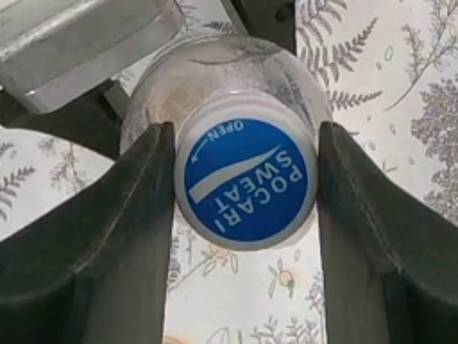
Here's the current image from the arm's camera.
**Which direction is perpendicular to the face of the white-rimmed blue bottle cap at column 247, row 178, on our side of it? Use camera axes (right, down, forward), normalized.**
x=0.03, y=0.28, z=-0.96

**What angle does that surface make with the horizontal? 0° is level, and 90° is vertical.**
14°

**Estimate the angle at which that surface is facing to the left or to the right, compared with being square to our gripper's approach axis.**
right by 6°

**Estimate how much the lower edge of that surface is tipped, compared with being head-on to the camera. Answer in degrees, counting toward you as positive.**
-17

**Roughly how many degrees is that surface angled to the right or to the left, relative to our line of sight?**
right by 3°

